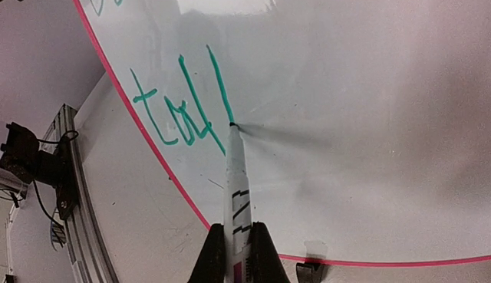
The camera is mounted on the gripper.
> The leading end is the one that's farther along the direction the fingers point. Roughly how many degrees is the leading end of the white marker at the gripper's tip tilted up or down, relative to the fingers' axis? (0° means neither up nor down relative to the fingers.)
Up by 8 degrees.
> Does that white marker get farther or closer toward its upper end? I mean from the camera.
Farther.
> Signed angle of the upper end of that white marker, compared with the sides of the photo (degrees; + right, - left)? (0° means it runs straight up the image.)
-2
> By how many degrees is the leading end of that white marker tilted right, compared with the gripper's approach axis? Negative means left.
-2
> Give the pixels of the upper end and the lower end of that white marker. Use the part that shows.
<235, 123> and <239, 282>
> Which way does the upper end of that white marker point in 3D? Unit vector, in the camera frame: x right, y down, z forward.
(-0.05, -0.69, 0.72)
